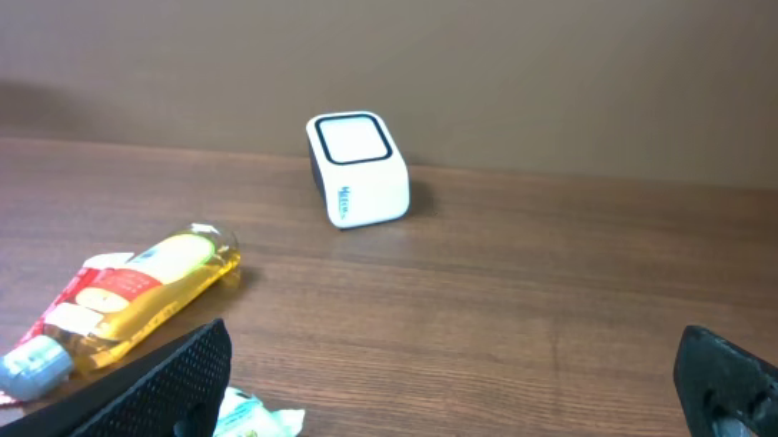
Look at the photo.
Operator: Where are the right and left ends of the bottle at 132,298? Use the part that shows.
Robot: 229,230 and 0,388
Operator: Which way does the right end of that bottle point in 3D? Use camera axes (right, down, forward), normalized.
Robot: [0.48, -0.51, 0.72]
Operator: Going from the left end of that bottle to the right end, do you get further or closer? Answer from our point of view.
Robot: Further
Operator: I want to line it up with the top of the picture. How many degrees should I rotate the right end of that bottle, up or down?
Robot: Turn it 35° down
